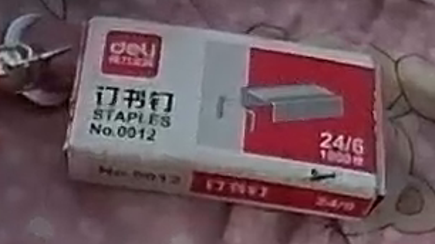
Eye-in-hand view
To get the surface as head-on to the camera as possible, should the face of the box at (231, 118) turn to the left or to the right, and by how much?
turn it 8° left
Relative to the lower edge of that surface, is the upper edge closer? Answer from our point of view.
no
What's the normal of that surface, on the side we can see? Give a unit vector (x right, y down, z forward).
x=0.10, y=-0.52, z=-0.85
